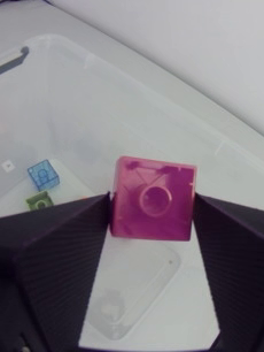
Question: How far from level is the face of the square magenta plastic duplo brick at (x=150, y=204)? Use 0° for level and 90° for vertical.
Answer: 31 deg

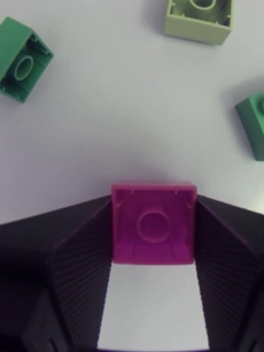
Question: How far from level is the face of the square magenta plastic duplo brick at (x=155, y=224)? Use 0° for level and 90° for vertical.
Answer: 5 deg

